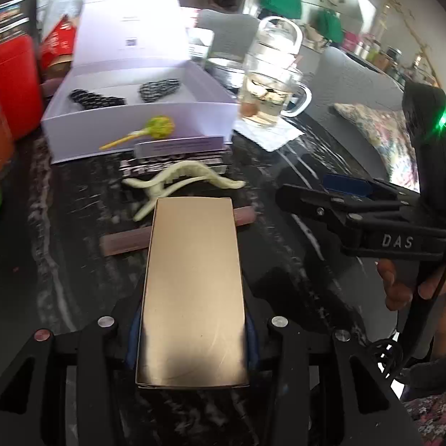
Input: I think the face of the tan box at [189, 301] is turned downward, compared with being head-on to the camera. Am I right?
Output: nope
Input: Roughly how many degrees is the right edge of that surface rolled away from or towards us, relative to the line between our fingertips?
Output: 1 degree away from us
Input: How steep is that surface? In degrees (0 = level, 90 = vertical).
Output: 6 degrees
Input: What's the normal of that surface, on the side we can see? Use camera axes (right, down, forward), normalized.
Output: (0.15, -0.54, -0.83)
